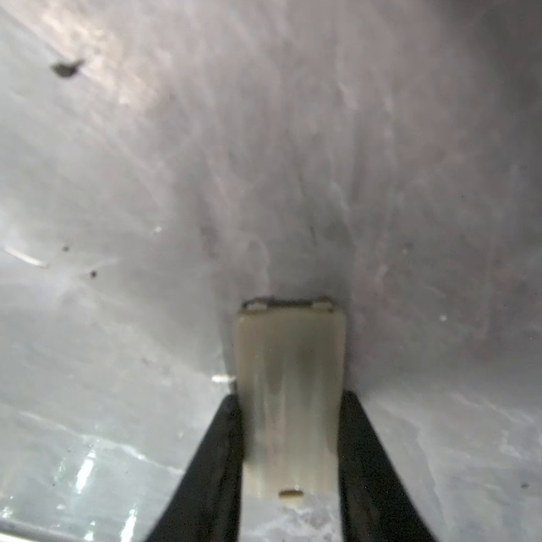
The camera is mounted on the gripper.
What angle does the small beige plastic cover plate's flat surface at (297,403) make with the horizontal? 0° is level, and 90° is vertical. 15 degrees.
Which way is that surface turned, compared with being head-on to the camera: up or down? Down.
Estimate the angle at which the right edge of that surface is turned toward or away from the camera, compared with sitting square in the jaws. 1 degree away.
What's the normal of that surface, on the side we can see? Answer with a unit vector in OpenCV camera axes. [-0.01, 0.47, -0.88]
